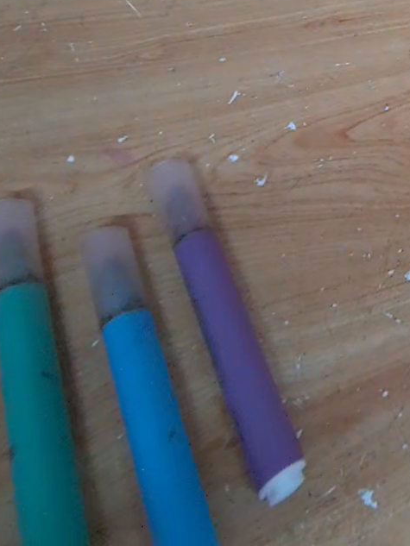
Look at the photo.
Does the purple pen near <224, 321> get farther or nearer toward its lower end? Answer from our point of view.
Nearer
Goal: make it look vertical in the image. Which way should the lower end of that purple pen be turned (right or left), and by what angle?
Turn it 20° left
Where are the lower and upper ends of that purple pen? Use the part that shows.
<287, 497> and <166, 160>
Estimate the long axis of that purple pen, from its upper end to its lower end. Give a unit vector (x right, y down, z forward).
(0.36, 0.83, -0.42)
